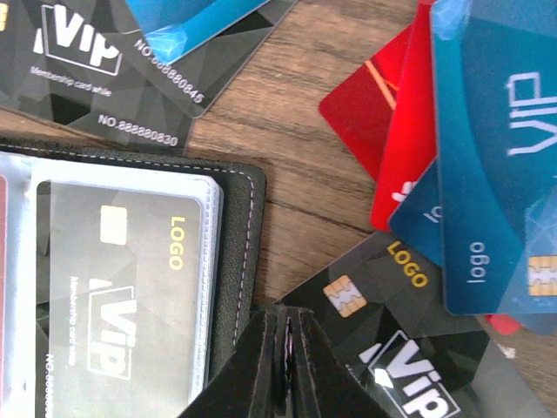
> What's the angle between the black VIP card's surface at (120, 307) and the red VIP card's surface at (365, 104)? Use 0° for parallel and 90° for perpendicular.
1°
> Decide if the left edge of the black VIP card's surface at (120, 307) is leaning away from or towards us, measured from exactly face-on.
Away from us
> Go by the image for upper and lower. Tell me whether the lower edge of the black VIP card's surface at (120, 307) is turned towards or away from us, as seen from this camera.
Away from us
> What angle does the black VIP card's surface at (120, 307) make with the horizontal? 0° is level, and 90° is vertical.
2°
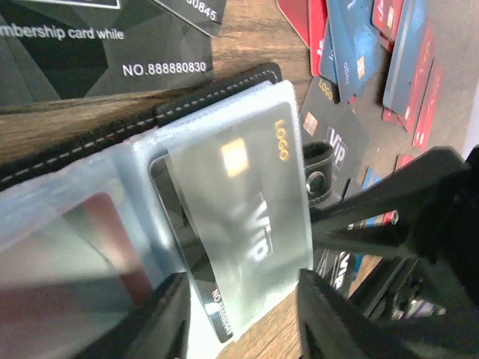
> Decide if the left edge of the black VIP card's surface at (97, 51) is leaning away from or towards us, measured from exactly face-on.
Towards us
